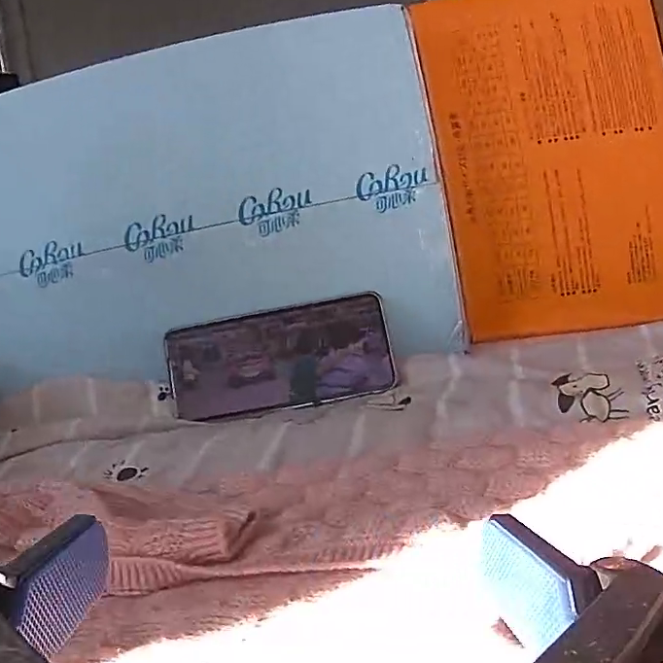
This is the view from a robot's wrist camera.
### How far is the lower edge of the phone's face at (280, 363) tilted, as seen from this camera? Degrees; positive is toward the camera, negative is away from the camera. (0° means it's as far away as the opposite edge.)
15

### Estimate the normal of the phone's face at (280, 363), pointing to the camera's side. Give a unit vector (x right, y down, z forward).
x=-0.05, y=-0.30, z=-0.95

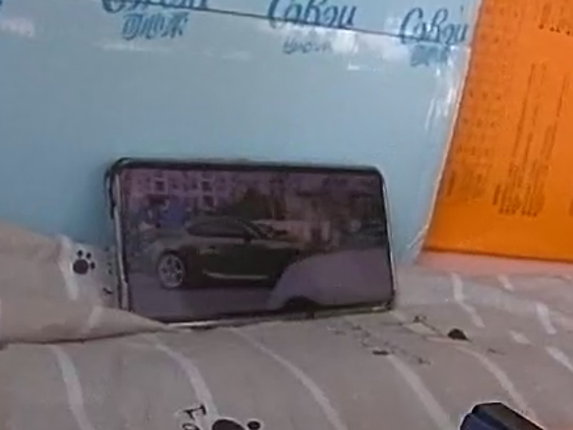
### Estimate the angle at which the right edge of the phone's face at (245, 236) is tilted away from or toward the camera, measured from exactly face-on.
away by 36 degrees

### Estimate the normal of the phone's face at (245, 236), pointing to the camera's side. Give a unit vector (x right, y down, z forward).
x=0.61, y=-0.17, z=-0.78

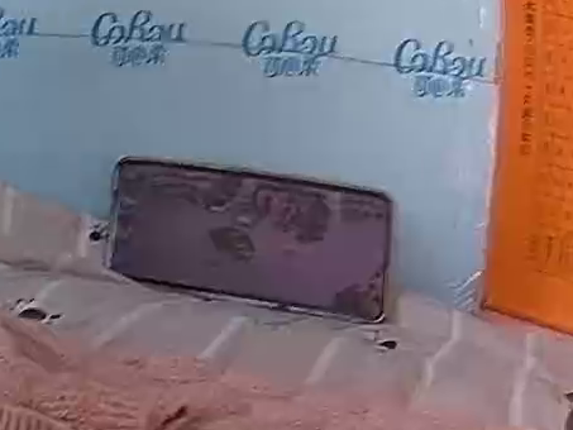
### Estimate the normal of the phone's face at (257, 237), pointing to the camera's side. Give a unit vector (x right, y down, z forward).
x=0.03, y=-0.32, z=-0.95

